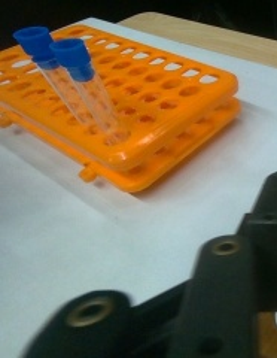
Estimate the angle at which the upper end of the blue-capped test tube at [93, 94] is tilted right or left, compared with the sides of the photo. Left by 28°.
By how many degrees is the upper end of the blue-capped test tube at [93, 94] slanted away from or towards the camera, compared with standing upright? Towards the camera by 2°.
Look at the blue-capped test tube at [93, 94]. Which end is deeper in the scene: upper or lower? The lower end.
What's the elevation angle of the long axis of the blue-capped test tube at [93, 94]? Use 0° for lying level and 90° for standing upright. 86°.
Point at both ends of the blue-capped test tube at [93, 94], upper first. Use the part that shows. [64, 39] and [119, 142]
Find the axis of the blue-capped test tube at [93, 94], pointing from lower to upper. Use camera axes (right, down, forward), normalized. [-0.32, -0.69, -0.65]
